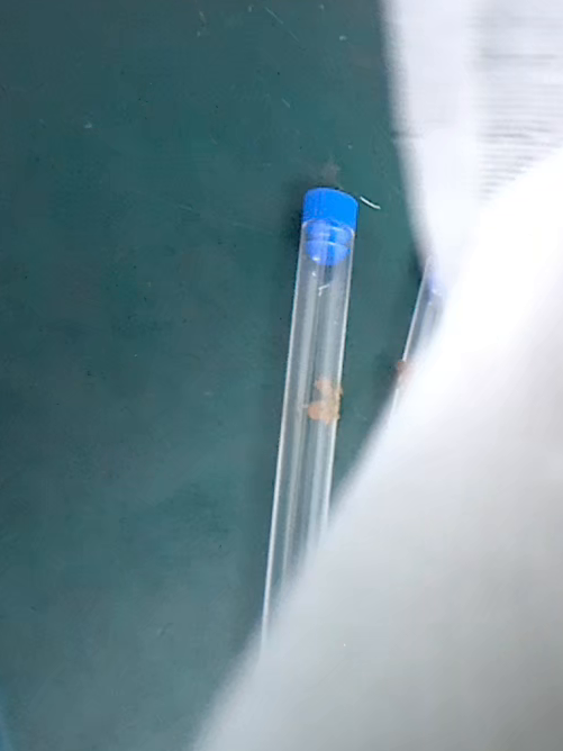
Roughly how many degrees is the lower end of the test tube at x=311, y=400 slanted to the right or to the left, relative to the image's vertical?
6 deg to the left

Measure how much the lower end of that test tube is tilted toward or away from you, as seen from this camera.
11 deg toward me

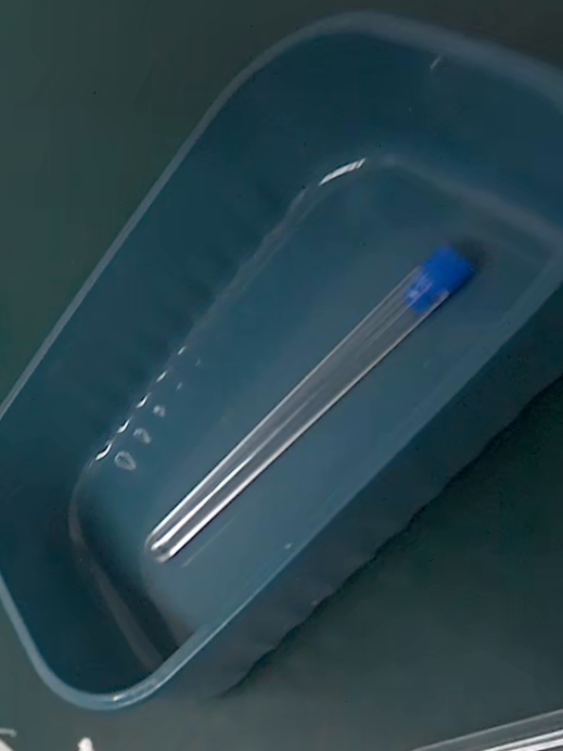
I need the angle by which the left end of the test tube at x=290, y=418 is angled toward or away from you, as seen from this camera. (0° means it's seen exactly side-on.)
5 deg away from me

